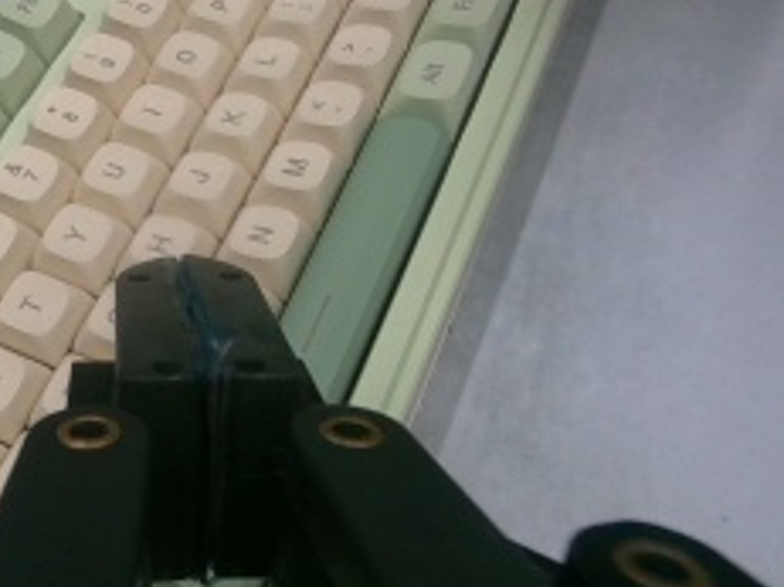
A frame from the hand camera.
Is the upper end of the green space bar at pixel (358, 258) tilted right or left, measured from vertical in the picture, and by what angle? 24° right
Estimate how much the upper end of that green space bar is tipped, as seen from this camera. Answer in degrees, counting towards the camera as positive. -35
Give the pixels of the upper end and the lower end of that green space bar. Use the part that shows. (421, 115) and (301, 388)
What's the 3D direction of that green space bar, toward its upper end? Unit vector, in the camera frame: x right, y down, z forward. x=0.30, y=-0.79, z=0.54
